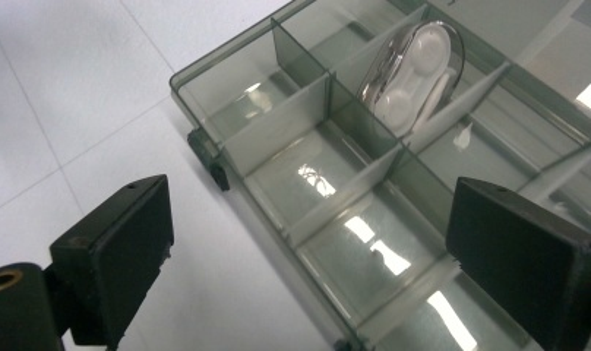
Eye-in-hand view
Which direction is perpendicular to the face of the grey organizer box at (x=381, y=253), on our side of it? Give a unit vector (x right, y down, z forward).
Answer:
x=-0.07, y=-0.36, z=-0.93
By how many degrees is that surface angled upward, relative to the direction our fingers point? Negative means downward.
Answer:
39
